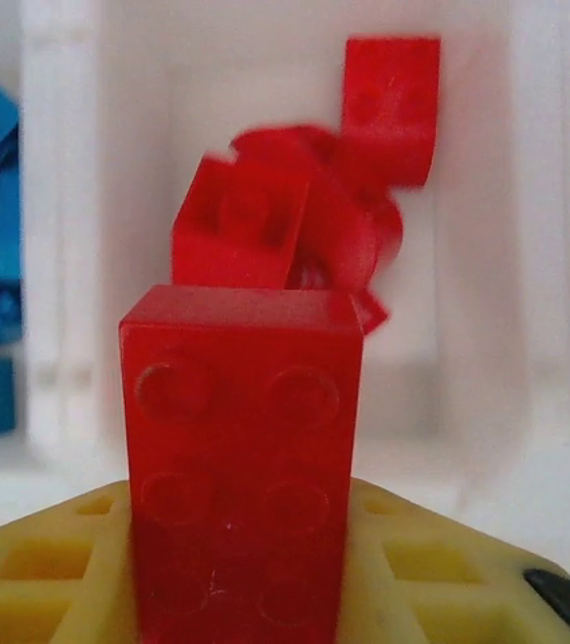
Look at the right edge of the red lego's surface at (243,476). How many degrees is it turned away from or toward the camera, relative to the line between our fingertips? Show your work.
Normal (right, down, forward): [0.03, 0.29, -0.96]
Line between the fingertips: [1.00, 0.01, 0.09]
Result: 3° toward
